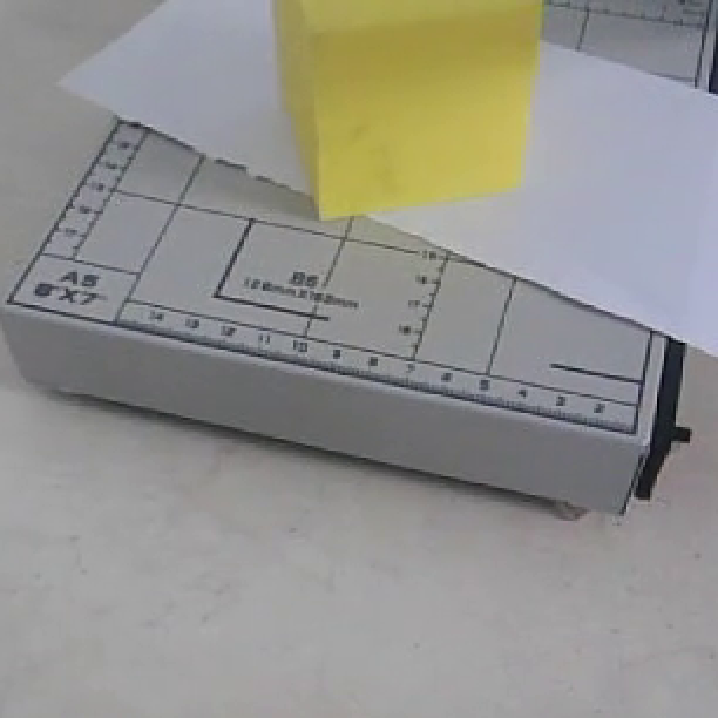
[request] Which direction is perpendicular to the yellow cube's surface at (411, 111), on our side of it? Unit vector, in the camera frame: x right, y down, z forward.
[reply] (0.23, 0.73, -0.65)
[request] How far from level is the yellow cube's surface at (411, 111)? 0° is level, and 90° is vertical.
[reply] 89°
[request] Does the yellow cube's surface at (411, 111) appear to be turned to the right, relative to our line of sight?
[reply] Yes
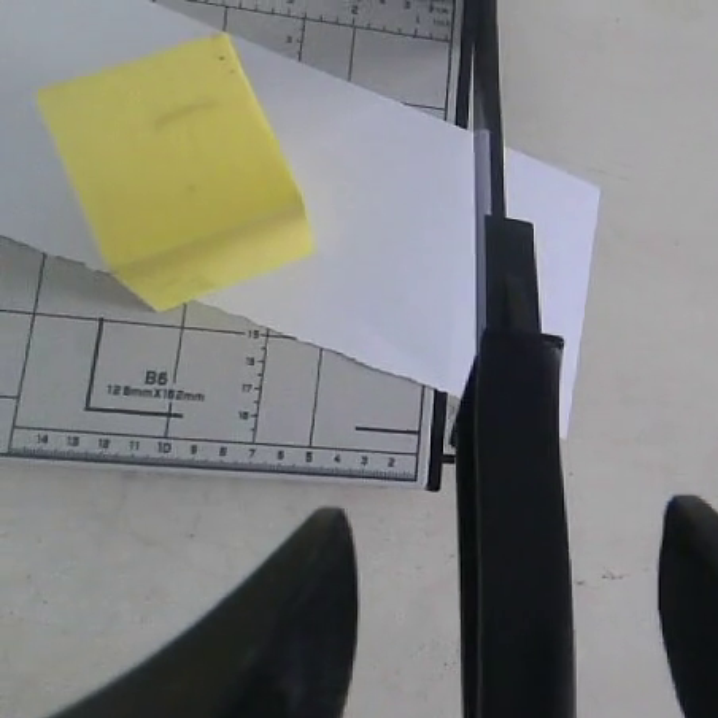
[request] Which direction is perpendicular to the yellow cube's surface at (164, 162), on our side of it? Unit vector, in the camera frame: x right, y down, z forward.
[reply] (-0.02, -0.15, -0.99)
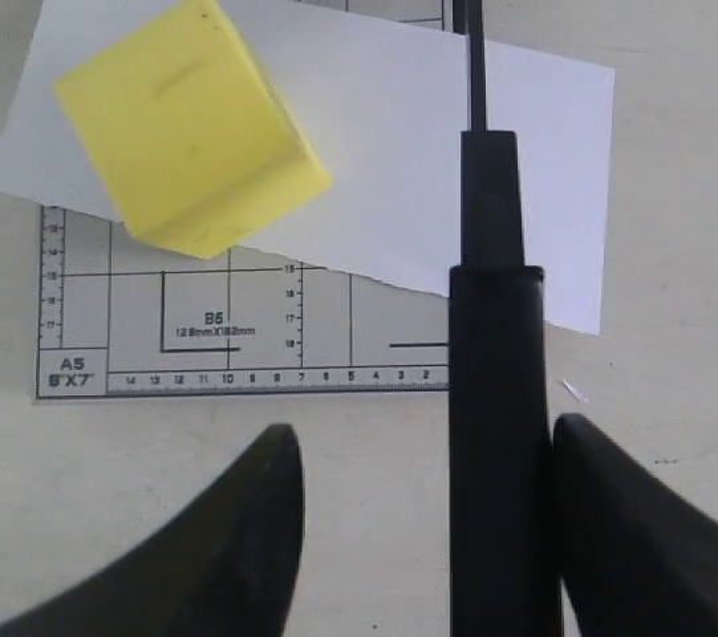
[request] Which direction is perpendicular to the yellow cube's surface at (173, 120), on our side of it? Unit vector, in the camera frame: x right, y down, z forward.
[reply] (-0.19, -0.01, -0.98)
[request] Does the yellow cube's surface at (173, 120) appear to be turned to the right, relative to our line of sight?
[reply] No
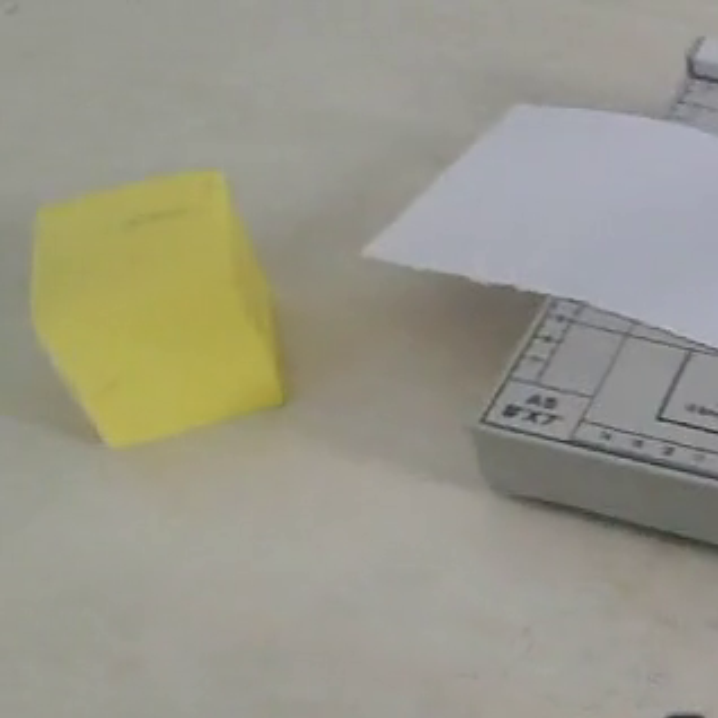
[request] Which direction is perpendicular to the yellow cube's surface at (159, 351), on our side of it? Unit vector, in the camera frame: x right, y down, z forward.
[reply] (0.21, 0.67, -0.71)
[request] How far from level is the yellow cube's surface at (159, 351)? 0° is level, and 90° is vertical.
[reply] 86°
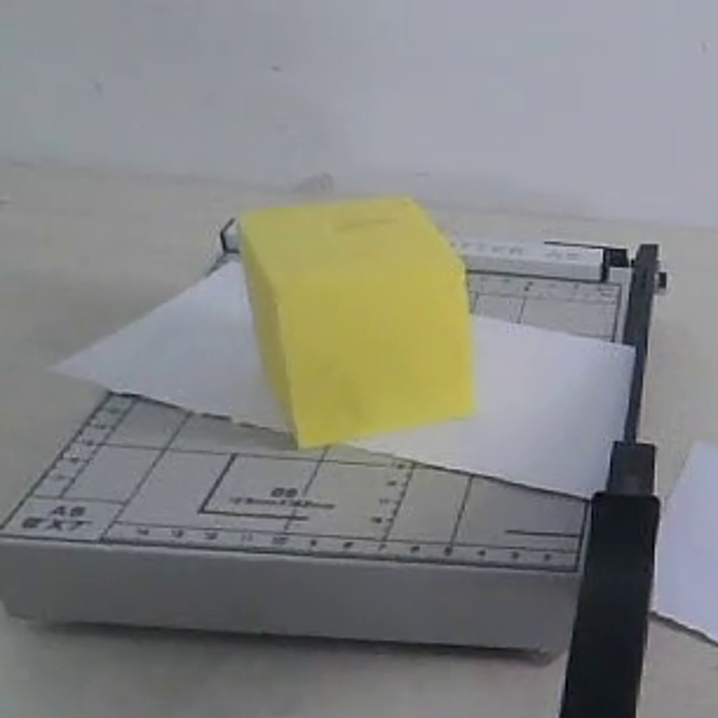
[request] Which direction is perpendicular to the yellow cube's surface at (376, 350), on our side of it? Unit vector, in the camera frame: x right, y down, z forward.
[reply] (0.25, 0.46, -0.85)
